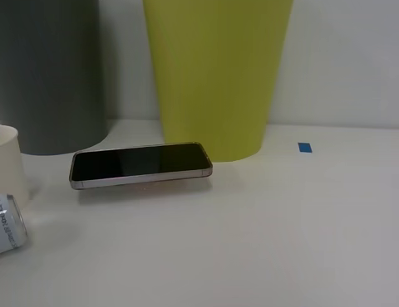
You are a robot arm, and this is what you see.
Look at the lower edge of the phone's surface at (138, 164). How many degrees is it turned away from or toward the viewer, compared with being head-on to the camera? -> 63 deg toward.
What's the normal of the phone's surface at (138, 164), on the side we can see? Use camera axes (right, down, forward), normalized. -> [0.00, -0.90, -0.43]
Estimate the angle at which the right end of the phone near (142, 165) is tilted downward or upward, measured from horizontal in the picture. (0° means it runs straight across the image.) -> 5 deg up.
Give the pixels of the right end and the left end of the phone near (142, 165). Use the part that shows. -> (211, 158) and (68, 171)
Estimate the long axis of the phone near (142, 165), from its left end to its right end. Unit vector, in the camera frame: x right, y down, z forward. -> [0.98, -0.08, 0.19]
